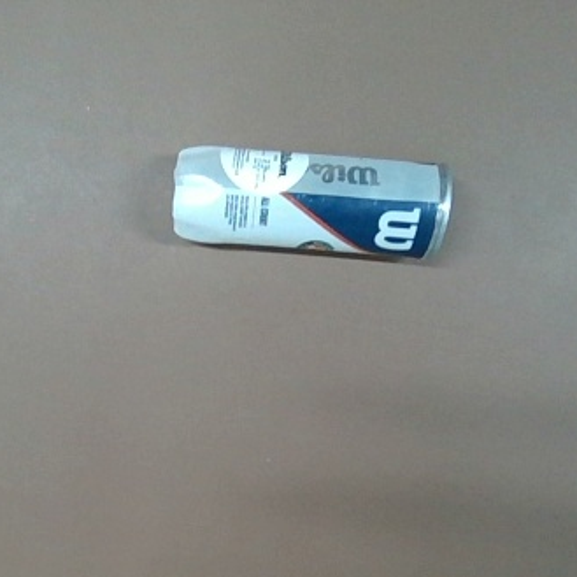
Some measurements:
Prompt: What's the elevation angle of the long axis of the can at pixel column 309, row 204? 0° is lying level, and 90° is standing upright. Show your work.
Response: Ends: right column 449, row 217; left column 173, row 191
Axis, left to right (right, down, forward): (0.99, 0.10, 0.09)
Up: (0.08, 0.02, -1.00)
Result: 0 degrees

